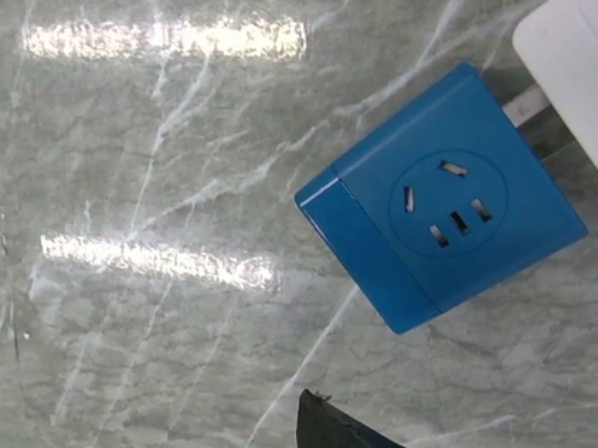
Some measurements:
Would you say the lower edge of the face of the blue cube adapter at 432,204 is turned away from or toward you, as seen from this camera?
Away from me.
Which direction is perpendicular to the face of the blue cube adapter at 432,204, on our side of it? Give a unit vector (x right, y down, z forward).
[-0.17, 0.23, -0.96]
